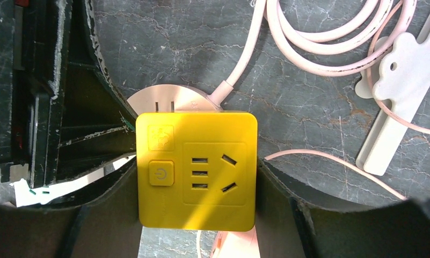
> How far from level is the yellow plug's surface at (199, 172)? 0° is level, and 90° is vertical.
8°
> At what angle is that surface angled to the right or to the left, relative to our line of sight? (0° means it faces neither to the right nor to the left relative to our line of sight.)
4° left
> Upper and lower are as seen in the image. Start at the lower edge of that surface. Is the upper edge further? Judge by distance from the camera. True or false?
False
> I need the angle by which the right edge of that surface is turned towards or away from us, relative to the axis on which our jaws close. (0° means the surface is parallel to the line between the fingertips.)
4° towards
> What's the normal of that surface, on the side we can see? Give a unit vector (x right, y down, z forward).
(-0.01, 0.09, -1.00)
